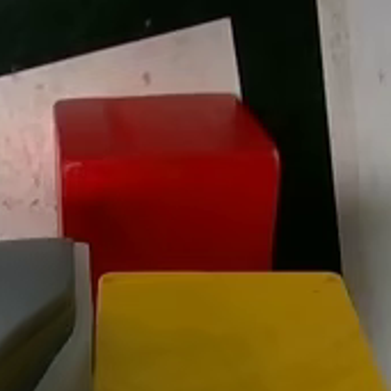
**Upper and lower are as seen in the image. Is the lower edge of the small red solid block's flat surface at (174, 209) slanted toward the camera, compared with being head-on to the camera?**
No.

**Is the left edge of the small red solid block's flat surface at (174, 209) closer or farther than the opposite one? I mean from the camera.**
Closer.

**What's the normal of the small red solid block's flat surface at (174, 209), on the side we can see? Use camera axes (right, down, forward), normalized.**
[0.16, 0.30, -0.94]

